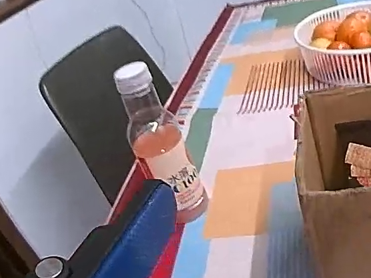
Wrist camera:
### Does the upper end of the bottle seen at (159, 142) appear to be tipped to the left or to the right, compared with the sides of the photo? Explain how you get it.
Ends: upper (122, 66); lower (202, 215)
Result: left

